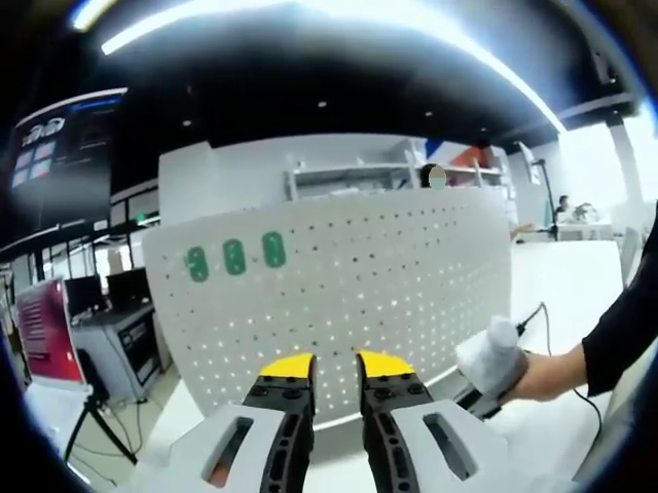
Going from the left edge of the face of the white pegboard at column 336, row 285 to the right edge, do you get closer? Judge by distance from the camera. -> no
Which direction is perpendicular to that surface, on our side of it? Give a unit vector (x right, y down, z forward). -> (0.25, 0.00, -0.97)
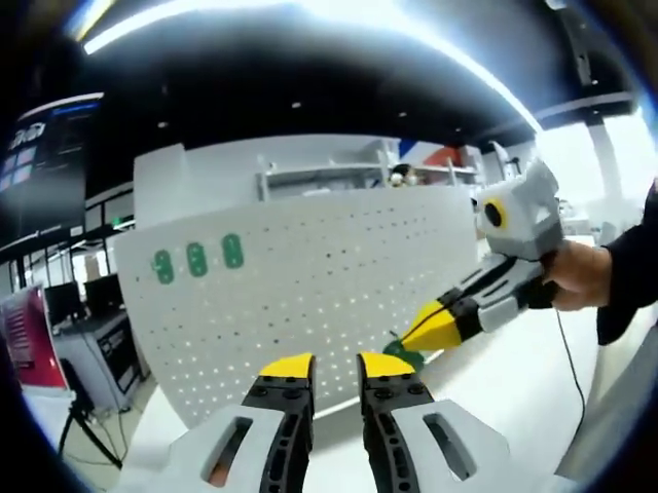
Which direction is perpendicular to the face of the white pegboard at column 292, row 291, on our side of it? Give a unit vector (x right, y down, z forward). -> (0.36, 0.00, -0.93)
